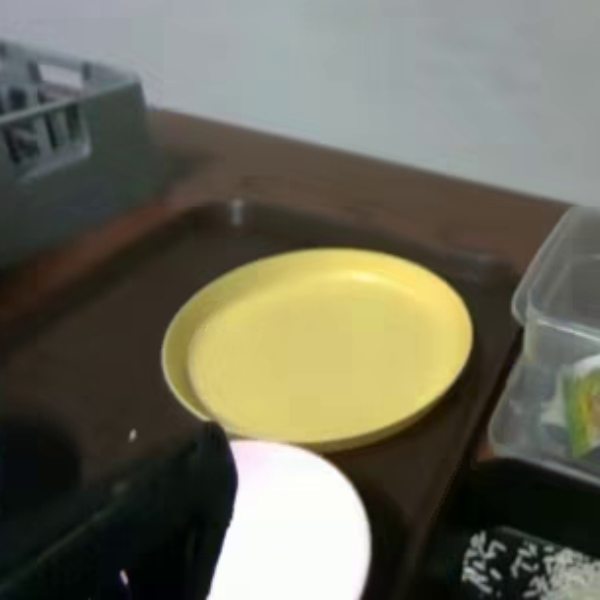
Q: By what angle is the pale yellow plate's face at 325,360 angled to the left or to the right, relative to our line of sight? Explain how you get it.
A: Normal (right, down, forward): x=-0.09, y=-0.80, z=-0.59
Result: To the left by 7 degrees
